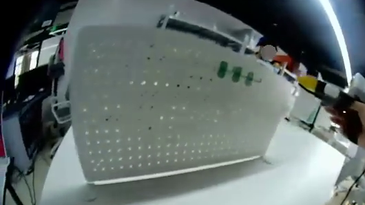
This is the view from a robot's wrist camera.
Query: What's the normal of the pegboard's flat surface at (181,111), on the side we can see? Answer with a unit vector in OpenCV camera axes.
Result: (0.35, 0.29, -0.89)
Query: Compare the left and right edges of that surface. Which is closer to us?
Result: The left edge
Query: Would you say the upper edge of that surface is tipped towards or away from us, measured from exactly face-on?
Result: Towards us
